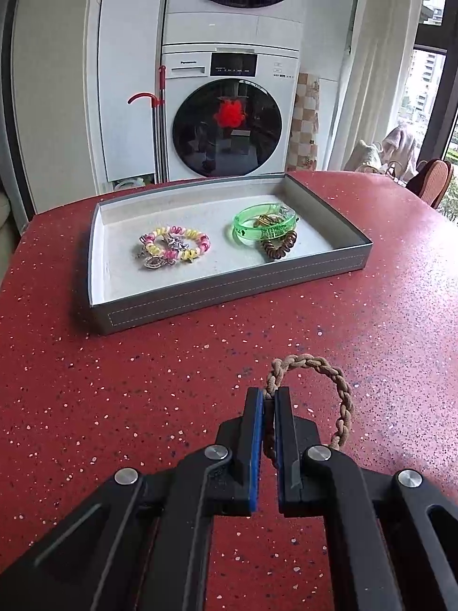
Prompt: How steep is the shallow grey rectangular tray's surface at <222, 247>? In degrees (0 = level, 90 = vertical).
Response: 1°

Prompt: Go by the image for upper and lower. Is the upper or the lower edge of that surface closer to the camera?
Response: lower

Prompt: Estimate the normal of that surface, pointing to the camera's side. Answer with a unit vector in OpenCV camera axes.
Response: x=-0.01, y=-0.70, z=-0.72

